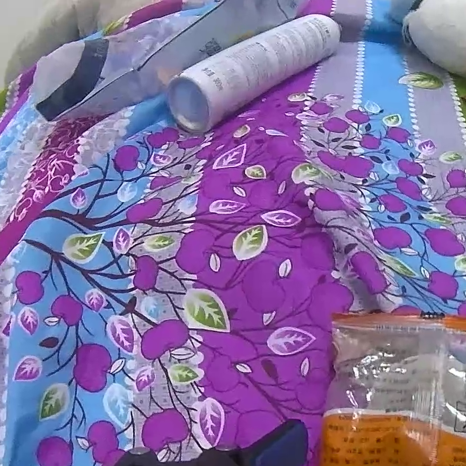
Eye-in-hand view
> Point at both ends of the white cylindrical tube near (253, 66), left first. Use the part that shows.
(172, 114) and (339, 28)
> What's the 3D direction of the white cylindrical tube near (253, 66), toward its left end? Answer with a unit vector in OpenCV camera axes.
x=-0.63, y=0.63, z=-0.45
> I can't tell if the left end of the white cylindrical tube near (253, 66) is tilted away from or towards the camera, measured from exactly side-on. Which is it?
Towards
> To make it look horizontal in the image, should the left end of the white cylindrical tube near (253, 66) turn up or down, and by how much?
Turn it 27° up
